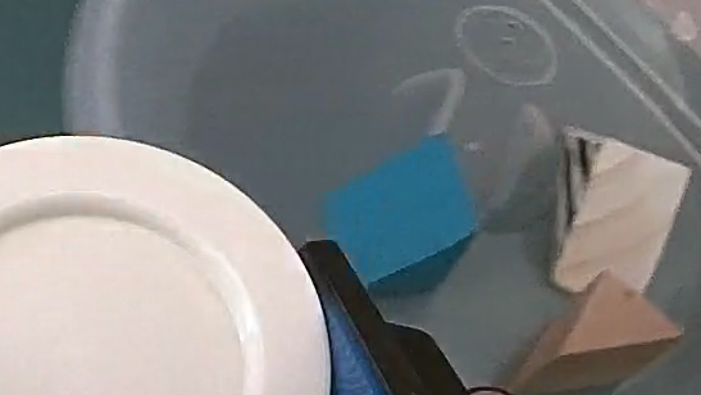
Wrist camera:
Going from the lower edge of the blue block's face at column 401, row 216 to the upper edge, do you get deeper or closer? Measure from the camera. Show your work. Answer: Normal (right, down, forward): [-0.49, -0.37, -0.79]
Result: Deeper
